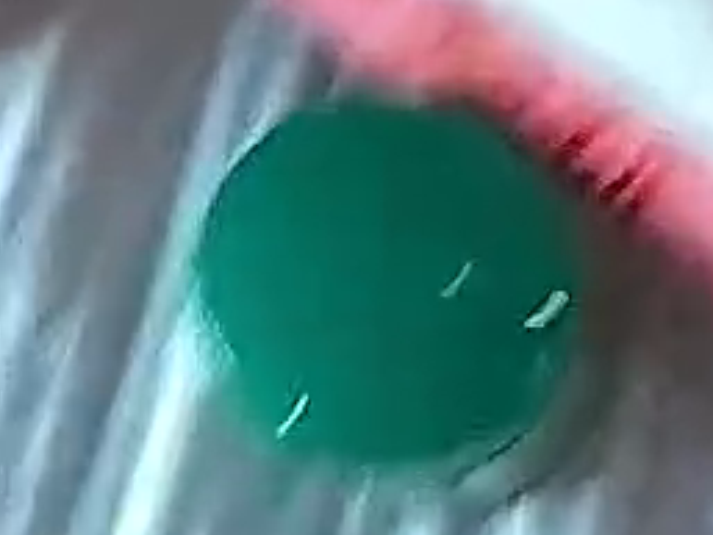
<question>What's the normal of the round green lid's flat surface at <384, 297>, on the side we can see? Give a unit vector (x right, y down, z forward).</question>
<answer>[-0.14, -0.19, -0.97]</answer>
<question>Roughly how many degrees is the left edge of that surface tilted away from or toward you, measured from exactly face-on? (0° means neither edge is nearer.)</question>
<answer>7 deg away</answer>
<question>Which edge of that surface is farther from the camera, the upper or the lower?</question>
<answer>upper</answer>
